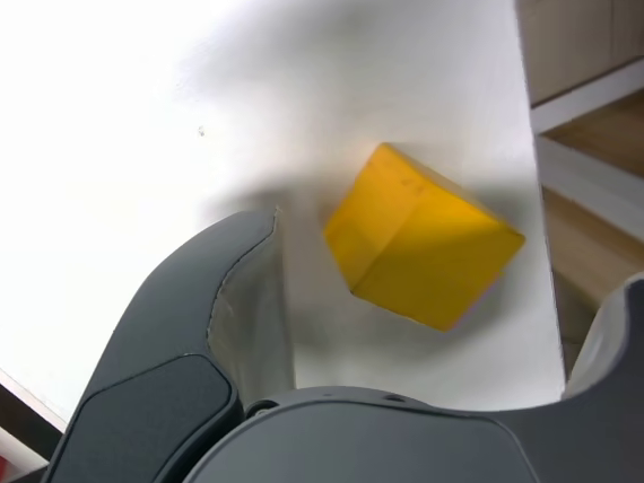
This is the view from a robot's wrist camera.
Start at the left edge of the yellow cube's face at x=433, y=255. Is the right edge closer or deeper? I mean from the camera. deeper
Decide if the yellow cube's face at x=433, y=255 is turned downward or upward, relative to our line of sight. downward
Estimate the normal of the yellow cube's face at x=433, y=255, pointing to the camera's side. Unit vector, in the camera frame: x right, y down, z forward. x=0.21, y=0.45, z=-0.87
